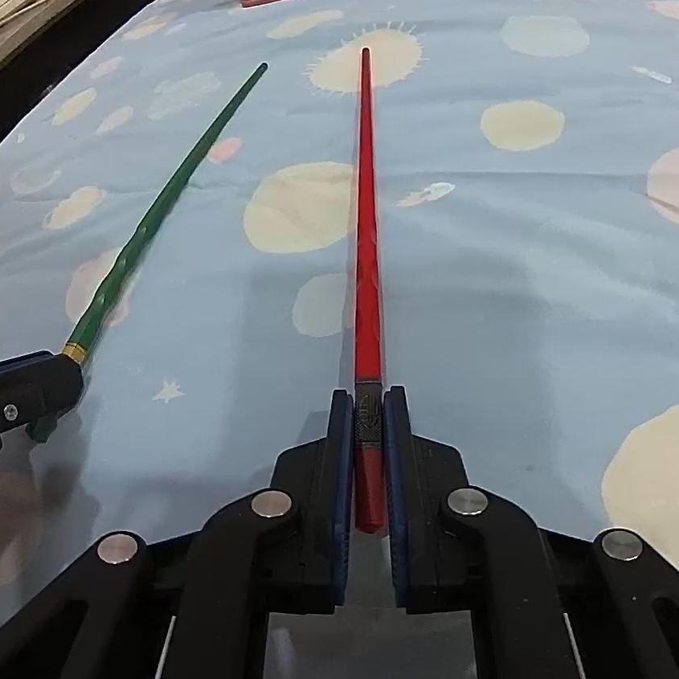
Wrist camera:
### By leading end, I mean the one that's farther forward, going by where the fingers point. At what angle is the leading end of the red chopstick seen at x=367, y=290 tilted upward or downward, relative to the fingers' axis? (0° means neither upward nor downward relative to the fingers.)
Upward by 34 degrees.

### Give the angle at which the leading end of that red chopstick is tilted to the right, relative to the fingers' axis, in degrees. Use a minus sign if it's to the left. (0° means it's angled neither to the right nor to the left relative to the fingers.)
-1

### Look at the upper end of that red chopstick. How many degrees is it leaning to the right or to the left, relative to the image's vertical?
To the left by 1 degree.

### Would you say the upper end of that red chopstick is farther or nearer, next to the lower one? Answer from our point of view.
Farther.

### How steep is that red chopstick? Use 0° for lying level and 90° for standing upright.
4 degrees.

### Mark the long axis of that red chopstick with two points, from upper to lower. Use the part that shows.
x=365, y=47 and x=371, y=533

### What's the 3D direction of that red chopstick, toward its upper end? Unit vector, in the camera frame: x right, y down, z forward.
x=0.02, y=-0.82, z=0.57

